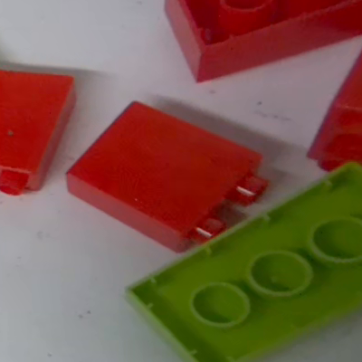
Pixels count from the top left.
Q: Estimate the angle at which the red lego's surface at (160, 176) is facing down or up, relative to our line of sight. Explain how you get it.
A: Normal (right, down, forward): x=0.06, y=-0.41, z=-0.91
Result: 25 degrees up
